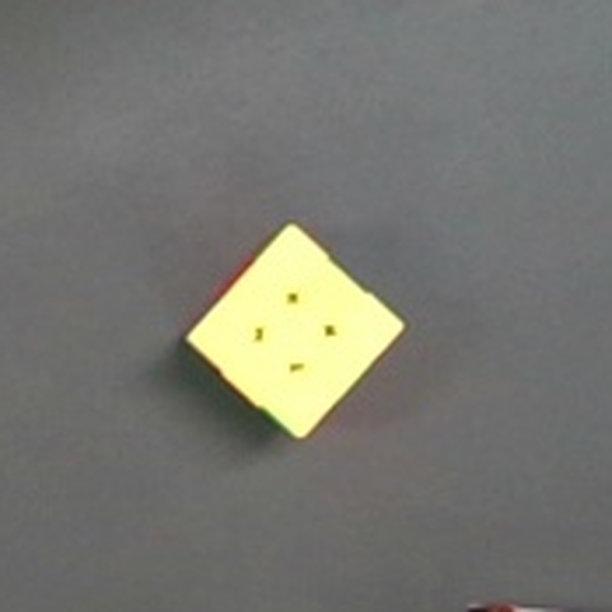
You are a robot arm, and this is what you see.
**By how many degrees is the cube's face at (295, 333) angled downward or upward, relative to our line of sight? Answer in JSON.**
{"direction": "down", "degrees": 1}

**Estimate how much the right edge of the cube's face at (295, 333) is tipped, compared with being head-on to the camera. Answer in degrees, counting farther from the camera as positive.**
7

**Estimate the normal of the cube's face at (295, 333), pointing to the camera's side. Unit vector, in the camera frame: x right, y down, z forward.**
x=0.13, y=0.01, z=-0.99

